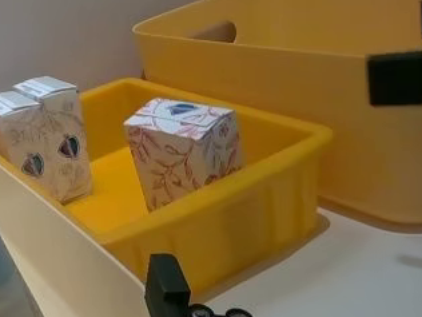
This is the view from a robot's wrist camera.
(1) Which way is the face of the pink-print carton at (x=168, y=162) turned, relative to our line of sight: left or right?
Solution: Left.
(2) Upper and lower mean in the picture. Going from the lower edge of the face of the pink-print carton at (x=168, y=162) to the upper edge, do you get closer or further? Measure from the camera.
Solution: Closer.
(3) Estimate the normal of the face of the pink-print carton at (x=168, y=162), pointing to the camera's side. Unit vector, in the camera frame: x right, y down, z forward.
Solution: [-0.55, 0.49, -0.67]
